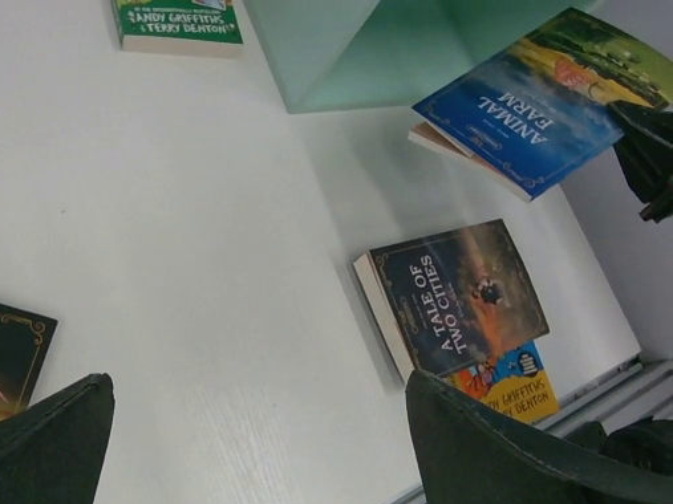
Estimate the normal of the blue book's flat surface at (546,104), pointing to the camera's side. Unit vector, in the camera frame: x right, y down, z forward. x=0.06, y=-0.53, z=-0.84
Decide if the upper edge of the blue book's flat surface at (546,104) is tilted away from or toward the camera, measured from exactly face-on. Away.
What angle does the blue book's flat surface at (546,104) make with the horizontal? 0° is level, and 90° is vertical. 28°.
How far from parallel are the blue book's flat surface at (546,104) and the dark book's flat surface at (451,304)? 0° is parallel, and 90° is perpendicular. 28°.
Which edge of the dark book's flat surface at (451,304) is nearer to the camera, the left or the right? The left edge.
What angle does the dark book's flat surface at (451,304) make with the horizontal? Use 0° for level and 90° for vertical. 1°.
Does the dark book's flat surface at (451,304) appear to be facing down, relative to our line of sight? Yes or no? No.
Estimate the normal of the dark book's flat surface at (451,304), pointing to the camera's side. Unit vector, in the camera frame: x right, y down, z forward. x=0.51, y=-0.36, z=-0.78
